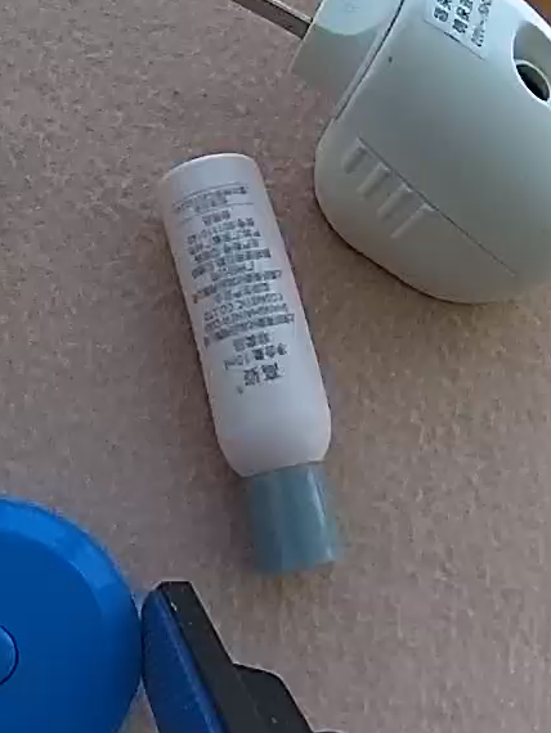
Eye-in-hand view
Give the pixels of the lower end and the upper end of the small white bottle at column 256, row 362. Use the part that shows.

column 301, row 571 and column 198, row 157

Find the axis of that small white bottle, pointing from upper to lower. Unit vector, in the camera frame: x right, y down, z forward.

x=0.24, y=0.97, z=-0.07

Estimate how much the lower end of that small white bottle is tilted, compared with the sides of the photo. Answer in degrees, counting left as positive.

-14

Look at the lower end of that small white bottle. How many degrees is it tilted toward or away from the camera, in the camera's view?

Toward the camera by 5°

